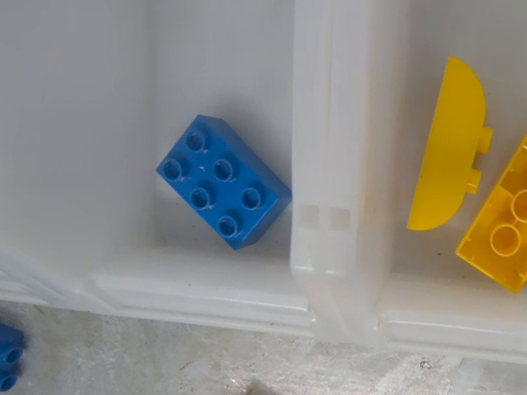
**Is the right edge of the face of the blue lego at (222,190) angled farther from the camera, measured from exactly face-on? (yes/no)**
no

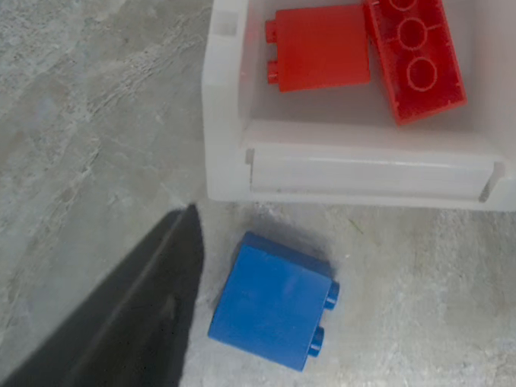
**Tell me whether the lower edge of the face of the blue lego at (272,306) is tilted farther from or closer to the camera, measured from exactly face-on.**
farther

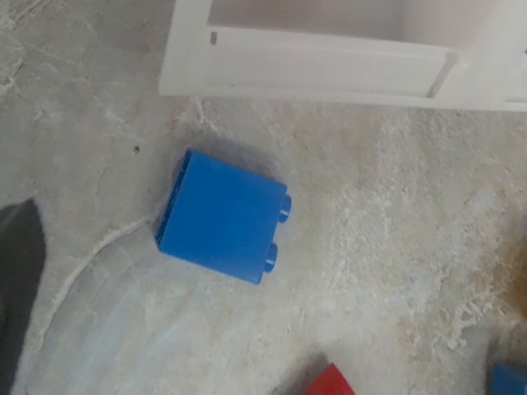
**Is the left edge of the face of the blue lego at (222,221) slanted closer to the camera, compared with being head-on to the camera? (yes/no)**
yes

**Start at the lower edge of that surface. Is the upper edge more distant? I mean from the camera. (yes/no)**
no

